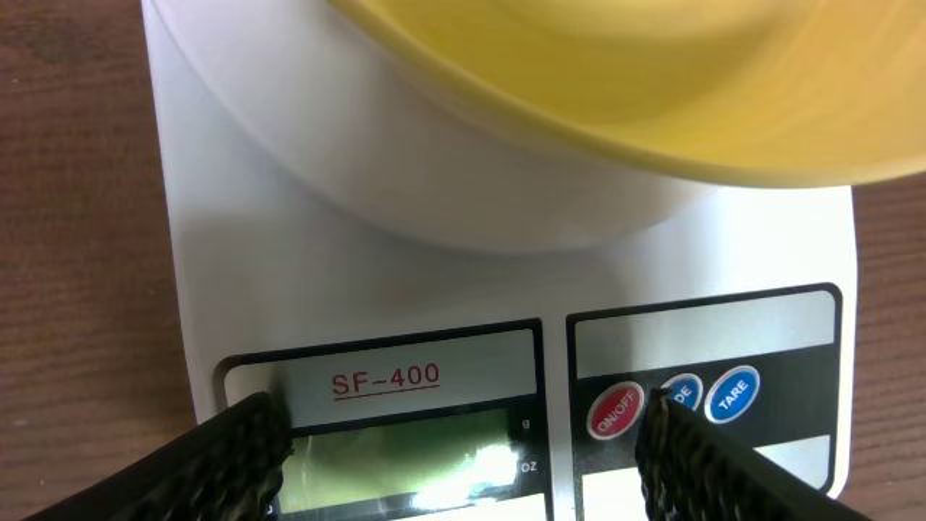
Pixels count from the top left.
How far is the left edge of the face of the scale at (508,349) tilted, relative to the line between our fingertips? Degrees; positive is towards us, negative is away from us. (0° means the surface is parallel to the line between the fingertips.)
7
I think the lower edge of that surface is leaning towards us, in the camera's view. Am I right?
no
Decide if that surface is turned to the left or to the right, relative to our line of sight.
to the right
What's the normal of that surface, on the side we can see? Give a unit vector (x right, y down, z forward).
(0.12, 0.11, -0.99)
